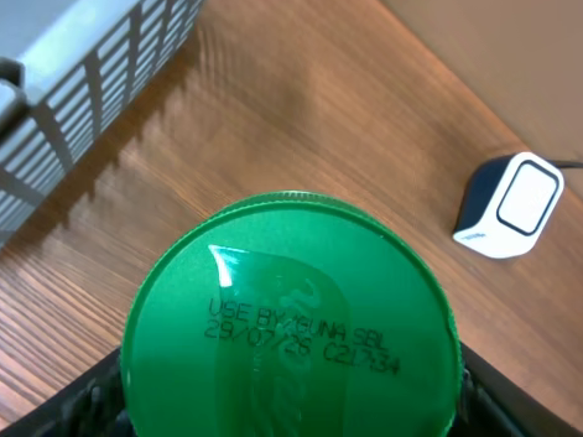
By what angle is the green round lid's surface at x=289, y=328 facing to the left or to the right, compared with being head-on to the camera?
1° to the left.
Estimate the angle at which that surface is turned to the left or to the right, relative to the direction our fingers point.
0°.
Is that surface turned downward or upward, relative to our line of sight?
Downward.
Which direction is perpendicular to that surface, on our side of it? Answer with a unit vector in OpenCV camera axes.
(-0.01, 0.08, -1.00)
